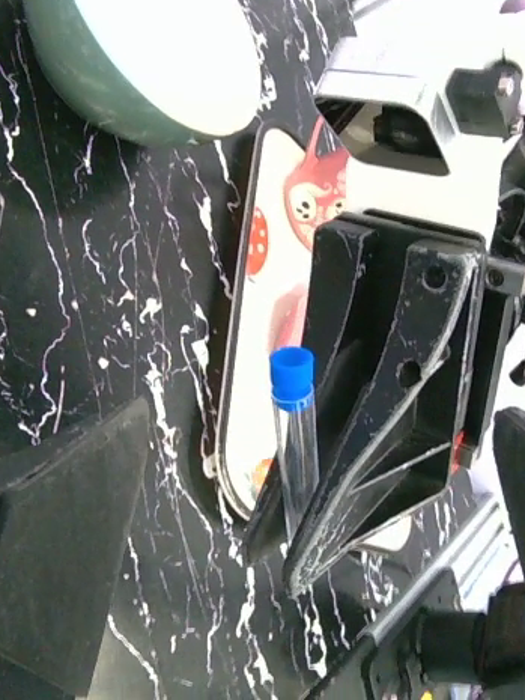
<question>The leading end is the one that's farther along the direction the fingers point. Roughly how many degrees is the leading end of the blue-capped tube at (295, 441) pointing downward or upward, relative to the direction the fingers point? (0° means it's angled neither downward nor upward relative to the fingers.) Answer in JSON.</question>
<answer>{"direction": "up", "degrees": 72}</answer>
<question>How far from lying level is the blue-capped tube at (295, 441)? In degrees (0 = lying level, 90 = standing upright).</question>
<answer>28°</answer>
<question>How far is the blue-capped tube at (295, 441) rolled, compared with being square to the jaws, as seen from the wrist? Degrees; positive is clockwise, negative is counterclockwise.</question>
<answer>0</answer>
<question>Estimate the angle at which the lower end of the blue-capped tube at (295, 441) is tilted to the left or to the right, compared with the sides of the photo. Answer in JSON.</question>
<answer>{"direction": "right", "degrees": 1}</answer>
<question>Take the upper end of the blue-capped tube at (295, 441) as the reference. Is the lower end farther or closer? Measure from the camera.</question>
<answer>farther</answer>
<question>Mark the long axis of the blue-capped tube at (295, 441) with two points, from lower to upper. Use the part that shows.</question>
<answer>(297, 540) and (293, 347)</answer>
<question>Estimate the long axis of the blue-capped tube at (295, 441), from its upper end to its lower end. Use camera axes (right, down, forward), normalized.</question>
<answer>[0.05, 0.85, 0.53]</answer>
